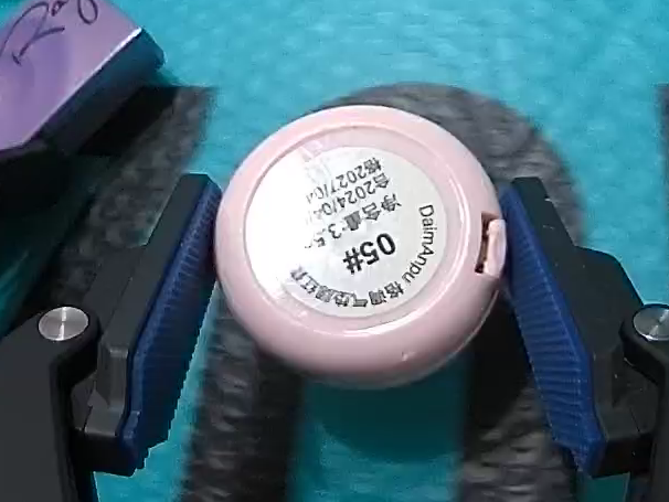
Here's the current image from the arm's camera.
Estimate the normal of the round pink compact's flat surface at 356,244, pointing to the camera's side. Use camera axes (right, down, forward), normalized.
[-0.13, -0.30, -0.95]
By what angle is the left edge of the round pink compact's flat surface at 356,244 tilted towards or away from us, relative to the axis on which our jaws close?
6° away
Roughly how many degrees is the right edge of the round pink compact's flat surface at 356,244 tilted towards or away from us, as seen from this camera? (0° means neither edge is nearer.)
6° towards
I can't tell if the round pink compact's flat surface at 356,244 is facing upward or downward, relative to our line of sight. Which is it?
up
